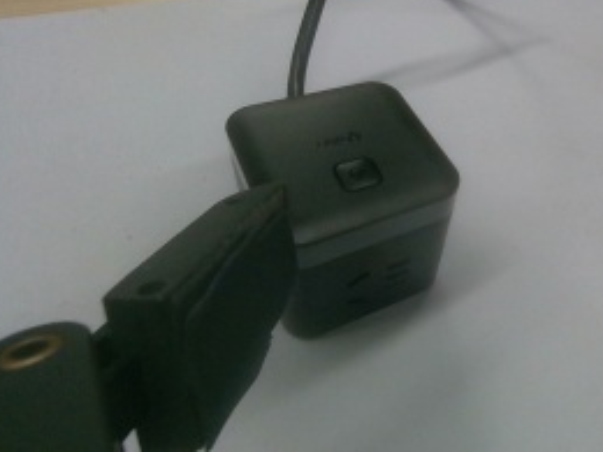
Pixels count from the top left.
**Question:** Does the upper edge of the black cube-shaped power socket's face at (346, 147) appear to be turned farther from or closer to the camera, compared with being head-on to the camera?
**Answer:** Farther

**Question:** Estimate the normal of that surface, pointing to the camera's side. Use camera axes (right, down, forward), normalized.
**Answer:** (-0.07, -0.59, -0.80)

